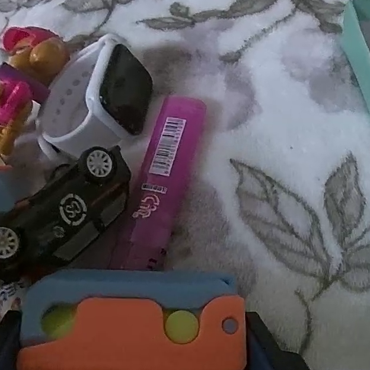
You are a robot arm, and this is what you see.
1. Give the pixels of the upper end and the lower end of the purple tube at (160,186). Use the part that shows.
(189,97) and (130,275)
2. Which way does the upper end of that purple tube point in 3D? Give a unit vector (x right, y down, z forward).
(0.28, -0.89, 0.36)
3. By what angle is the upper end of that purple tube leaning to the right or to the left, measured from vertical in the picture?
18° to the right
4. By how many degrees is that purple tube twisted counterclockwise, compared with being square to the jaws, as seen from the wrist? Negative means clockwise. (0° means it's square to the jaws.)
-21
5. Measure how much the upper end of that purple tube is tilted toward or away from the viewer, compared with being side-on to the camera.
21° away from the viewer
